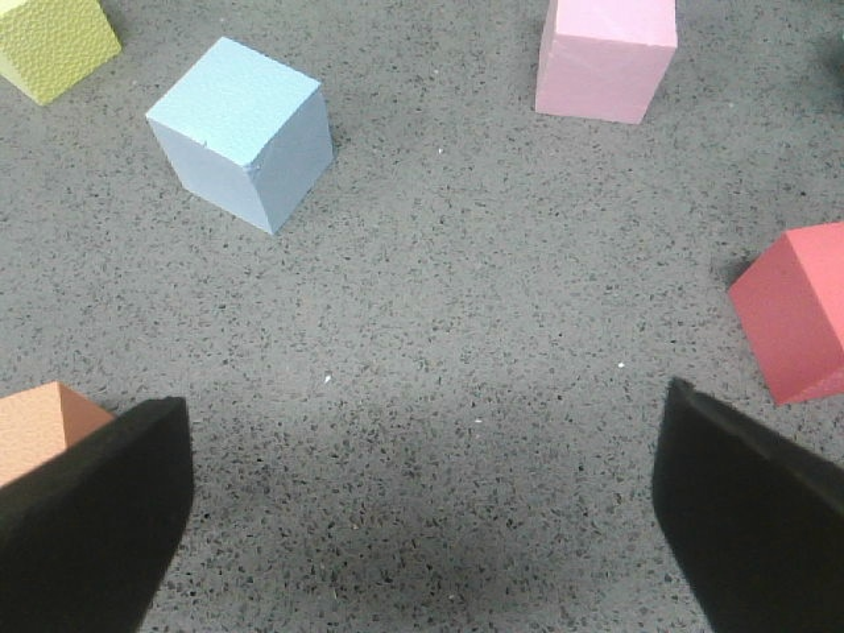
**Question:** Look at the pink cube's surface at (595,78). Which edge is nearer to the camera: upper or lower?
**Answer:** Upper

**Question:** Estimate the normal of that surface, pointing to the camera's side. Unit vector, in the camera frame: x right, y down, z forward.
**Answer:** (-0.16, 0.91, -0.39)

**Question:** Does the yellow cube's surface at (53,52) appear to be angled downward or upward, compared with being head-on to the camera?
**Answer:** Down

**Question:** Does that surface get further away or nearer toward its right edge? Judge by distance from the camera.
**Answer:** Further away

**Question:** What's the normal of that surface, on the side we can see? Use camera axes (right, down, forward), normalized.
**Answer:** (0.78, 0.58, -0.24)

